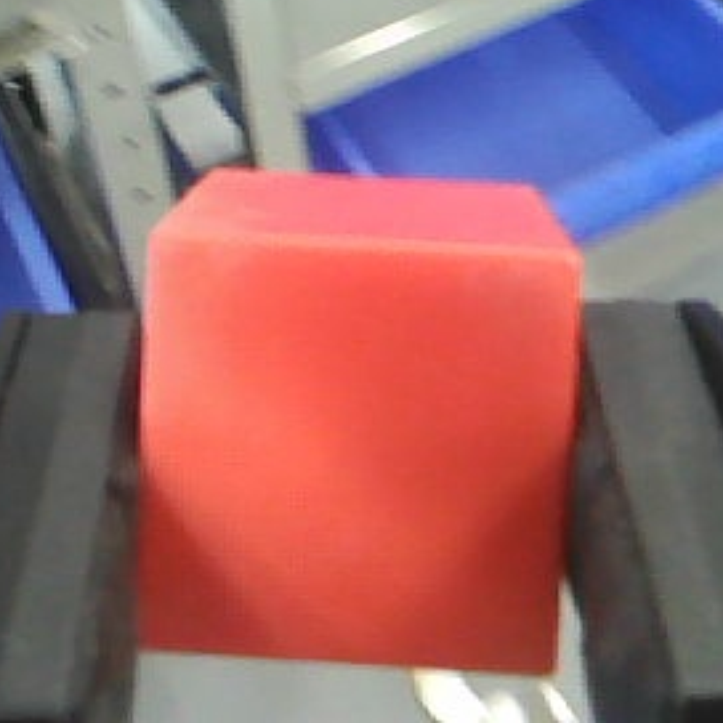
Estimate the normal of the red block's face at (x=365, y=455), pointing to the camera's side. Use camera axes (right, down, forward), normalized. x=0.00, y=0.51, z=-0.86
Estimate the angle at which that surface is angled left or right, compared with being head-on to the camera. 0 degrees
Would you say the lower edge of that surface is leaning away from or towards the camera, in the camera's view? away
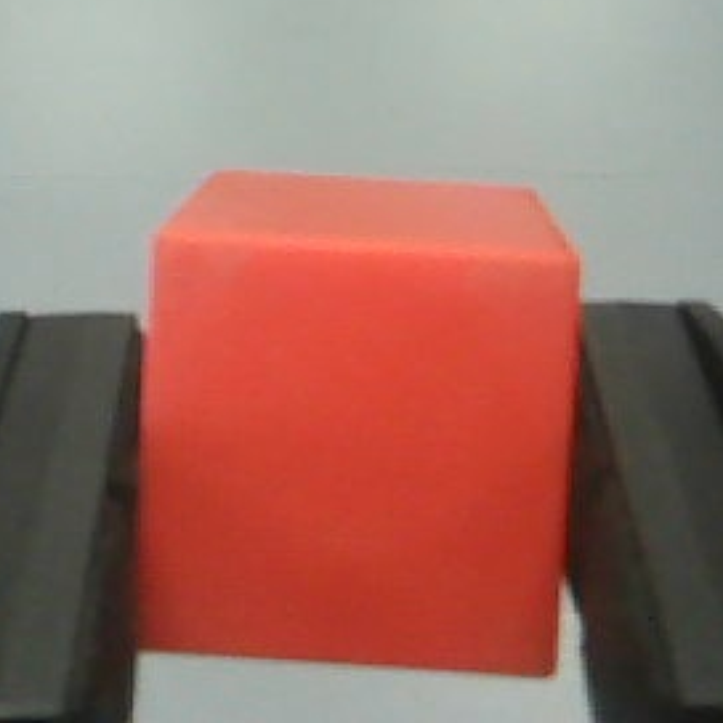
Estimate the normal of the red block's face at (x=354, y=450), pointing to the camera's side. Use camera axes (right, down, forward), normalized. x=0.06, y=0.43, z=-0.90
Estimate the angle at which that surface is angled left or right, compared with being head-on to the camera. right by 3 degrees
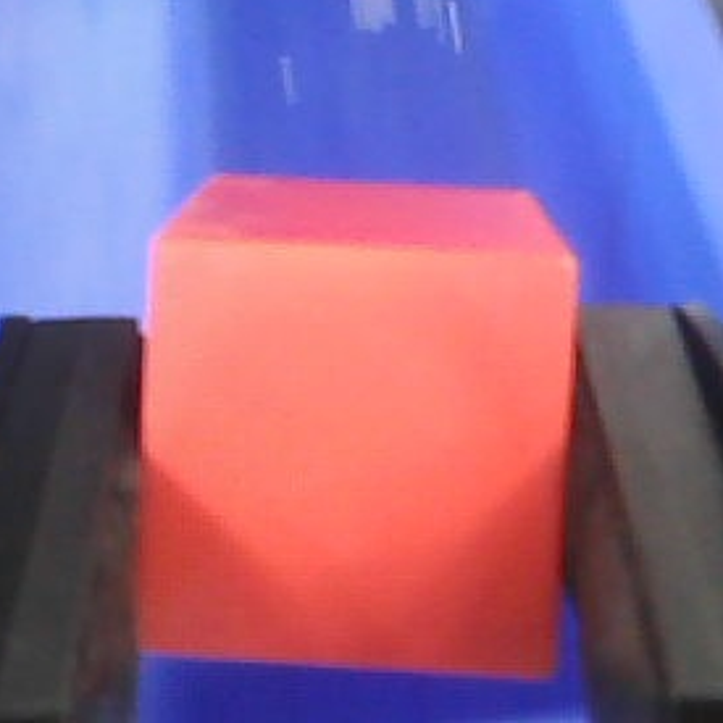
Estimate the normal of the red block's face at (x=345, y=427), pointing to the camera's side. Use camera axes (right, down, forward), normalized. x=-0.03, y=0.33, z=-0.94
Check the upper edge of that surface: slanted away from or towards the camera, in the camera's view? towards
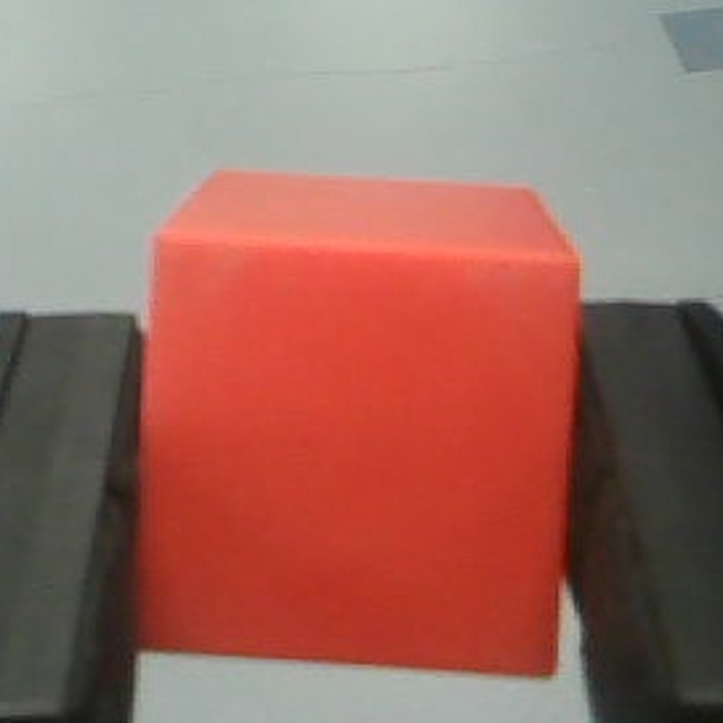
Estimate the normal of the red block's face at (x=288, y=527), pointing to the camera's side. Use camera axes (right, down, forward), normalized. x=0.16, y=0.31, z=-0.94
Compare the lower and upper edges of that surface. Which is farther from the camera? lower
